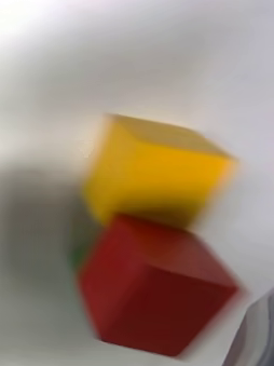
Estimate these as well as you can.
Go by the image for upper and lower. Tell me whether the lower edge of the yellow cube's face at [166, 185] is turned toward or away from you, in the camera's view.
away
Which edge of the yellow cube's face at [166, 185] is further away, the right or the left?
right
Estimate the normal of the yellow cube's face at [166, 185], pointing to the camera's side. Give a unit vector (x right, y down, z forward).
[0.32, 0.46, -0.83]
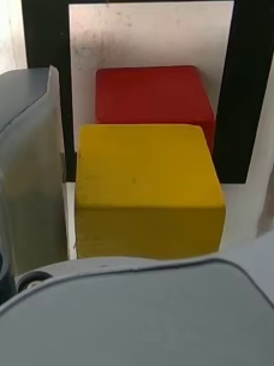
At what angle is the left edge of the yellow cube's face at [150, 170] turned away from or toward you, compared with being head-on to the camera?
5 degrees toward
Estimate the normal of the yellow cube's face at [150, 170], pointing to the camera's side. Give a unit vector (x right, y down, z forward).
[0.05, -0.72, -0.69]
